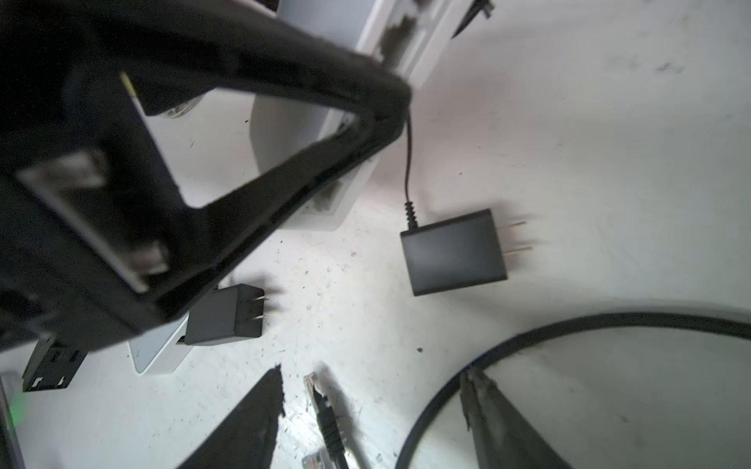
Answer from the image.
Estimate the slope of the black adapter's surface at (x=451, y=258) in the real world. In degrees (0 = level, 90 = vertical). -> 17 degrees
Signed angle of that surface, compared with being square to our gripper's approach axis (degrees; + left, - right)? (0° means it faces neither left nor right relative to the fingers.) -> 25
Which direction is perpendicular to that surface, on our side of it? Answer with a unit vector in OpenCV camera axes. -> (-0.35, -0.07, -0.93)
